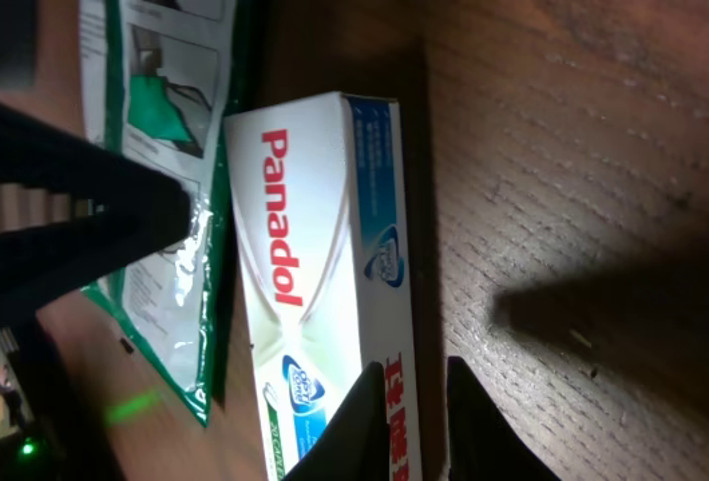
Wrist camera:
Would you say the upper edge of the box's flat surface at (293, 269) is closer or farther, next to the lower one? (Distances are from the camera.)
Closer.
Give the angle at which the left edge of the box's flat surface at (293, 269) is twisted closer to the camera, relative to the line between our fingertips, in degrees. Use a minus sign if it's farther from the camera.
-33
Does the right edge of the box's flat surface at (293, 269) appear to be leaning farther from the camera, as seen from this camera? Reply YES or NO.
NO
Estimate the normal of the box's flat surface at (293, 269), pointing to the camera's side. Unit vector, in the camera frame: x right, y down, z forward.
(-0.65, 0.17, -0.74)
